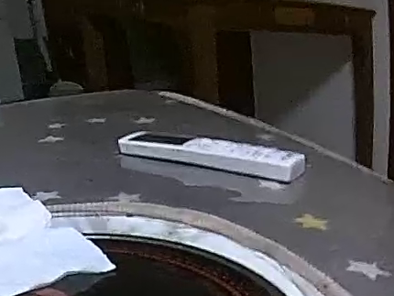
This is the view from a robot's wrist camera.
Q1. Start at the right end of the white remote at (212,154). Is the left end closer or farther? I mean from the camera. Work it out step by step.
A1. Ends: left (118,144); right (305,170)
Axis, right to left (right, down, forward): (-0.92, -0.08, 0.38)
Result: Farther.

